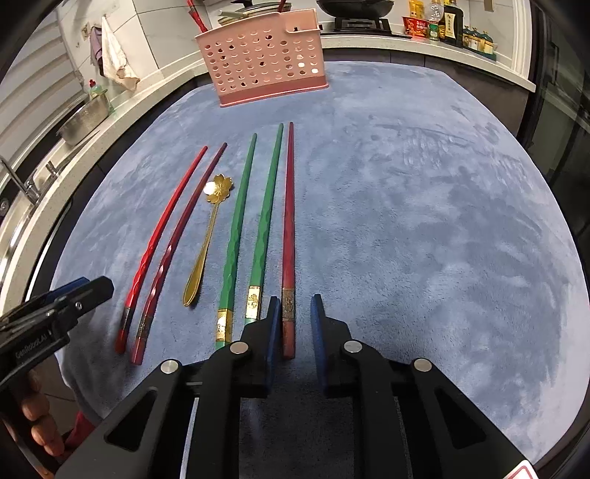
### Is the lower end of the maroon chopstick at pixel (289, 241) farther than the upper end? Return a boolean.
False

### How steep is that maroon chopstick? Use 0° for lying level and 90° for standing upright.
1 deg

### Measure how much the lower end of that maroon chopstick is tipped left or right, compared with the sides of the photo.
Left by 1 deg

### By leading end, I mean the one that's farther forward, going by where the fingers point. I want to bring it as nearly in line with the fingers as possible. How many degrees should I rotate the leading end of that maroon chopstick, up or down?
Turn it down by 42 deg

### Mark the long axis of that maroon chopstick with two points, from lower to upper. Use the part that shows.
(288, 359) and (291, 122)

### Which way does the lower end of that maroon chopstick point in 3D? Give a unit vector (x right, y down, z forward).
x=0.00, y=0.82, z=-0.57

